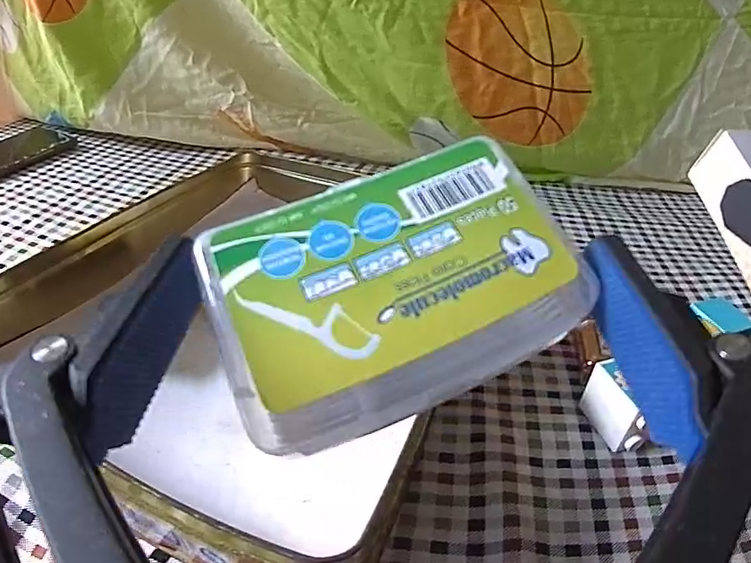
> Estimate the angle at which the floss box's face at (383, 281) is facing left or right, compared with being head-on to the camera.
0°
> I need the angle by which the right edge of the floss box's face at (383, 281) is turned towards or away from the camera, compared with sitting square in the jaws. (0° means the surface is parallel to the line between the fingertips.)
0°
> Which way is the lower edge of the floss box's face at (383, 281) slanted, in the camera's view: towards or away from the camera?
Towards
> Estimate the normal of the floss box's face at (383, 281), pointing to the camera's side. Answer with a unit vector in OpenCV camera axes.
[-0.02, -0.36, -0.93]
